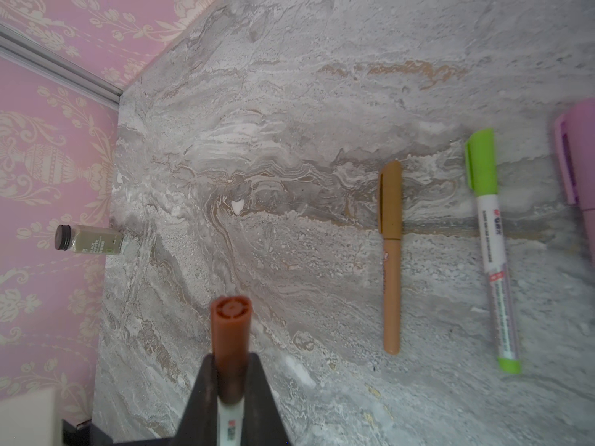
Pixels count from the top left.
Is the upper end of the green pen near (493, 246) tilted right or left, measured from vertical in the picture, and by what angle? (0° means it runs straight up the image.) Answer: 8 deg left
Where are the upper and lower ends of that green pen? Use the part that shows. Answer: (477, 131) and (510, 373)
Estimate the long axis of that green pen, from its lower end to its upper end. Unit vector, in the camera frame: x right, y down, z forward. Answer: [-0.02, -0.98, 0.17]
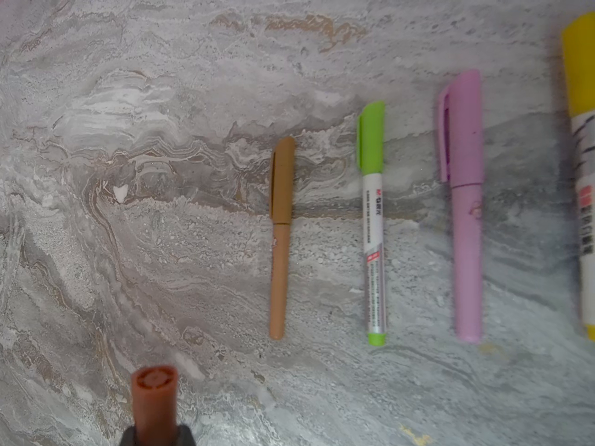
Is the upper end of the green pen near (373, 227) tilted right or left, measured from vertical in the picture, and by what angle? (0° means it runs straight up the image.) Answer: 2 deg left
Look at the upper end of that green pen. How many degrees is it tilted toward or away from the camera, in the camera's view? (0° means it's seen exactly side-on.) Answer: 7 deg away
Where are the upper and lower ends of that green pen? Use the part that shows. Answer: (369, 103) and (376, 345)
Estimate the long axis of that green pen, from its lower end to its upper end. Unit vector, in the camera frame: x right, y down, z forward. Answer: [-0.05, -0.99, 0.13]
